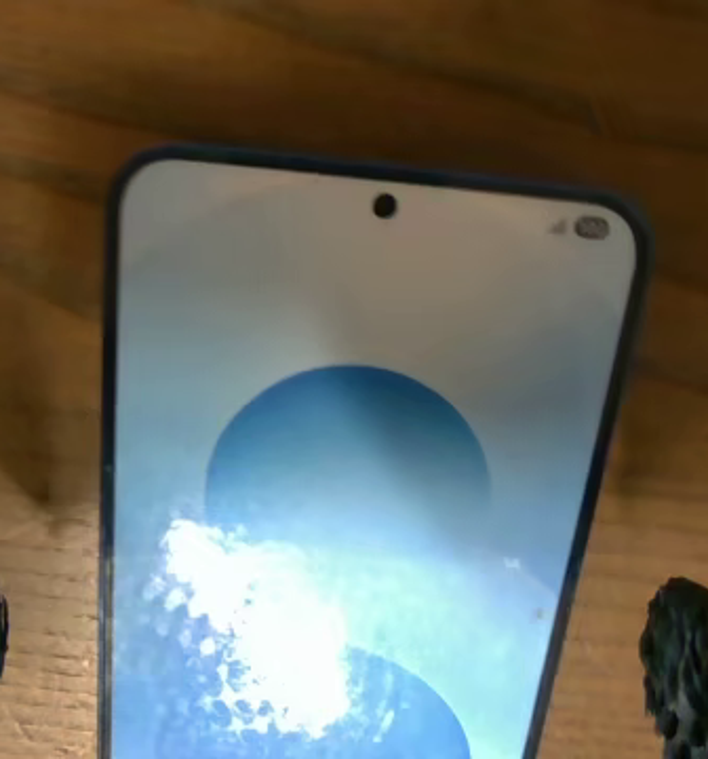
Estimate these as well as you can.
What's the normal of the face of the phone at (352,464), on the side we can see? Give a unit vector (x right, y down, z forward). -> (0.08, 0.26, -0.96)
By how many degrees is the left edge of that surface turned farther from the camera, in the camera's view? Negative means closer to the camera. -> -5
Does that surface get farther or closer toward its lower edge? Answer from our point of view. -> Farther
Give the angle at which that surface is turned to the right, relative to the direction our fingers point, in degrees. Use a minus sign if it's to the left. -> 2
